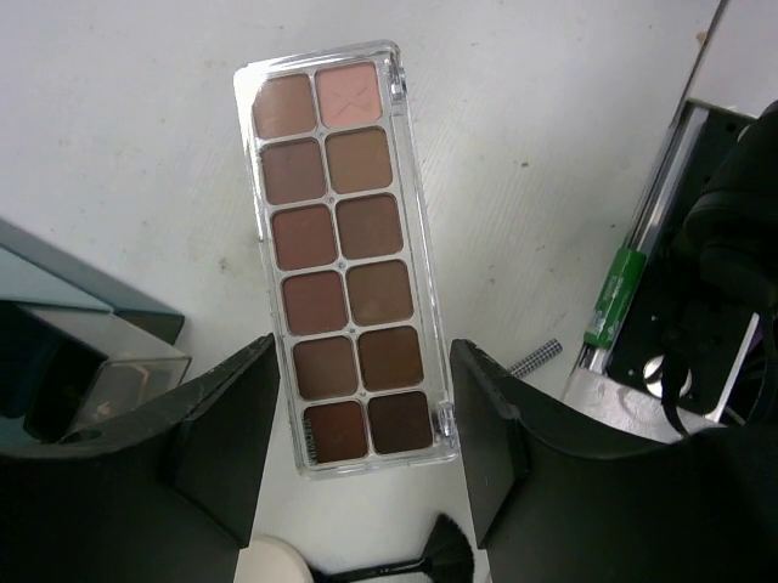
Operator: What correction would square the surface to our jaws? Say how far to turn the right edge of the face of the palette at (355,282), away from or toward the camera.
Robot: Turn it 1 degree away from the camera.
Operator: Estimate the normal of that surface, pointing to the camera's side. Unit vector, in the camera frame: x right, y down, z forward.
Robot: x=-0.02, y=-0.03, z=-1.00
